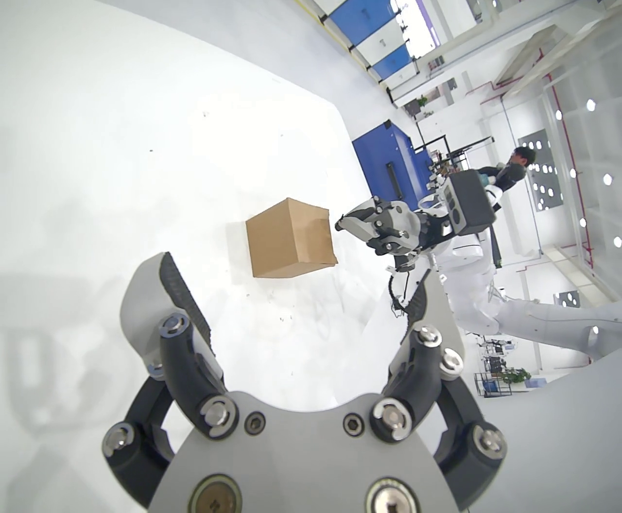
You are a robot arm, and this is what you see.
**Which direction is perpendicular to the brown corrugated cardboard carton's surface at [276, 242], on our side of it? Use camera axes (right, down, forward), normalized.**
x=-0.57, y=-0.05, z=-0.82

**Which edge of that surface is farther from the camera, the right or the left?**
Left

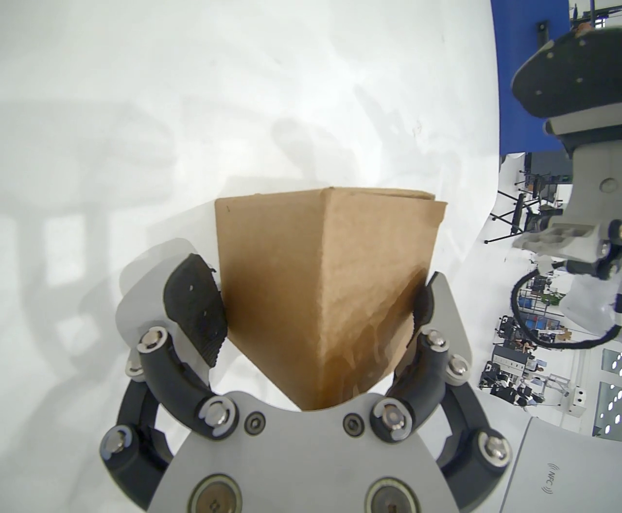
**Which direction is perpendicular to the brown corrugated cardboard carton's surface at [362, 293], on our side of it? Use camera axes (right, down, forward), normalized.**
x=0.65, y=0.21, z=-0.73

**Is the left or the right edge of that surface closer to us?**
Left

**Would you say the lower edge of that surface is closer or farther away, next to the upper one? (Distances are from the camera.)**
Farther away

